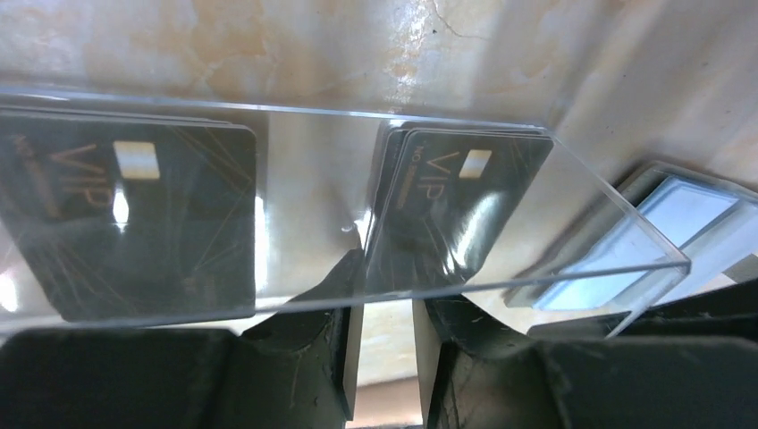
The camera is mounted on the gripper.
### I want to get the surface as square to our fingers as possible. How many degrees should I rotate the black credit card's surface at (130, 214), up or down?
turn it 10° down

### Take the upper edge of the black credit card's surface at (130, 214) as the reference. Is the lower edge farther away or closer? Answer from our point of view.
farther away

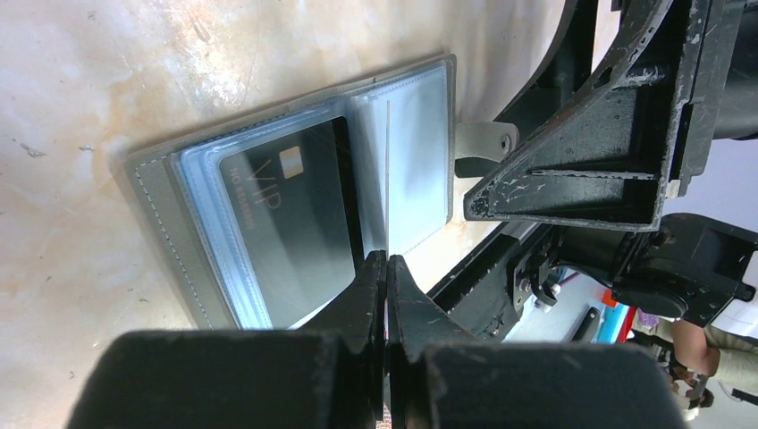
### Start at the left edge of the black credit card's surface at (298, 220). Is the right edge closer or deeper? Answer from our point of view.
deeper

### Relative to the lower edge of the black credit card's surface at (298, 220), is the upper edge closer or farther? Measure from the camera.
closer

